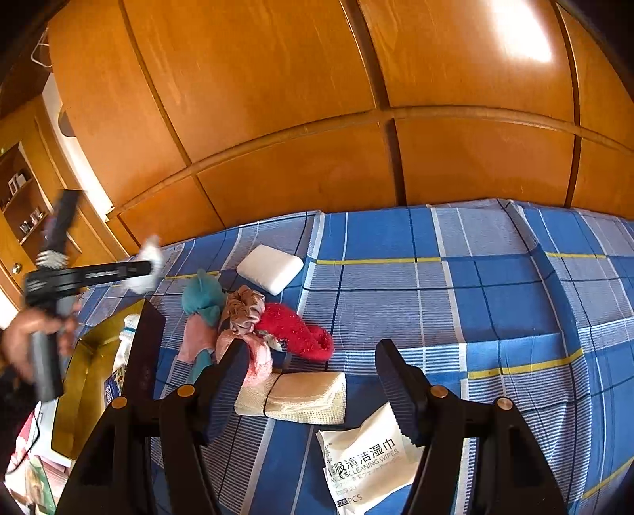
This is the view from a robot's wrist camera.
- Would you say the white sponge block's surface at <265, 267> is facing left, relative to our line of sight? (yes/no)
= yes
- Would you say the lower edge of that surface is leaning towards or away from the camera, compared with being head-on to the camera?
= towards
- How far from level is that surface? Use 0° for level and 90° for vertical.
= 8 deg
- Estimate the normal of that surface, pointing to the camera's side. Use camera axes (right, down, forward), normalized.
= [-0.36, -0.67, -0.65]
